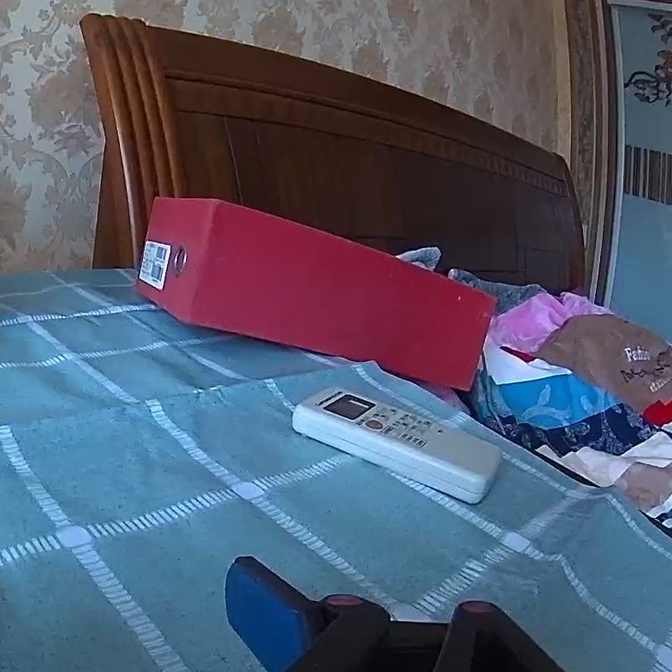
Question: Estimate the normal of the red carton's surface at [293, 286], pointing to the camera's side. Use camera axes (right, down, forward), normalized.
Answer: (0.47, 0.27, -0.84)

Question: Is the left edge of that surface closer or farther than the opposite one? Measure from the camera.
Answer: Closer.

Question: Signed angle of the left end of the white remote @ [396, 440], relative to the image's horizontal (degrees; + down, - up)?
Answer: -22

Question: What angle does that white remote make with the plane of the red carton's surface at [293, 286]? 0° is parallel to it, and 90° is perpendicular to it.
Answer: 55°.

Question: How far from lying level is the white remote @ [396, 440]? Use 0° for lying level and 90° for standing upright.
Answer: 0°.

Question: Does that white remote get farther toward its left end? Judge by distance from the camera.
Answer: Yep.

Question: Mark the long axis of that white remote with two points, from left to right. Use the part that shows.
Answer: [296, 402] and [493, 480]

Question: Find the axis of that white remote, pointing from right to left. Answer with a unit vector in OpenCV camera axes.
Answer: (-0.88, -0.25, 0.40)

